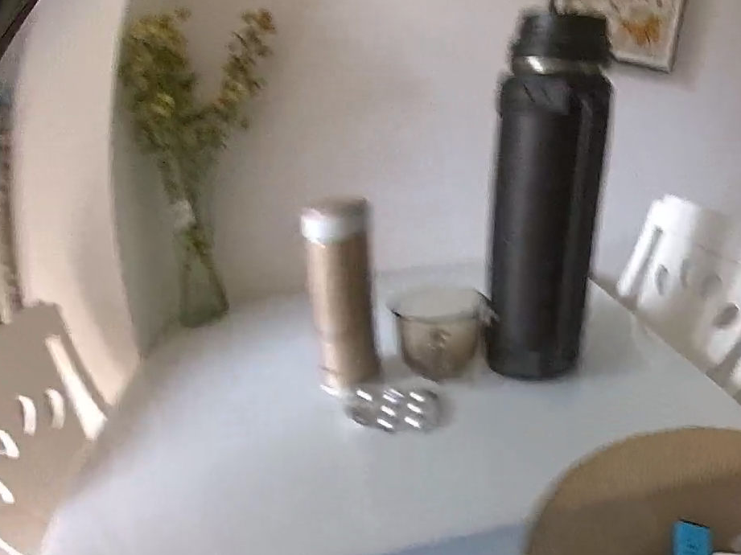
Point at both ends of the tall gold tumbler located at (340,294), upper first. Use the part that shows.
(333,199) and (354,388)
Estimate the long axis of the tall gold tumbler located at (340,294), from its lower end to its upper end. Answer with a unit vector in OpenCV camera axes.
(-0.11, -0.95, -0.28)
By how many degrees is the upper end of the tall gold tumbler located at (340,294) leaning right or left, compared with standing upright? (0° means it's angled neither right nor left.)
1° left
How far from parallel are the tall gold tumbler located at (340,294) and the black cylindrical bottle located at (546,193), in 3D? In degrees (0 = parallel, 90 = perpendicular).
2°
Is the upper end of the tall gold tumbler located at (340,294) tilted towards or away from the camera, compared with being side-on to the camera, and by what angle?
18° towards
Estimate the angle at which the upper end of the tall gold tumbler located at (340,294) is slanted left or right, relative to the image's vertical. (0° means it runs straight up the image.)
6° left
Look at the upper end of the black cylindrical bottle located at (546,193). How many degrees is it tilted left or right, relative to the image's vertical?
5° right
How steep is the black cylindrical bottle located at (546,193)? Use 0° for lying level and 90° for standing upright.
88°
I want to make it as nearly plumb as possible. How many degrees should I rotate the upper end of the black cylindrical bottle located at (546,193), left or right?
Turn it 1° right
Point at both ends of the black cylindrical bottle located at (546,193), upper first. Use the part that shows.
(568,13) and (535,379)
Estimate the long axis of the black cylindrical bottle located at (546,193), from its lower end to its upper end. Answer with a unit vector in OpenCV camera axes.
(-0.09, -0.96, -0.25)
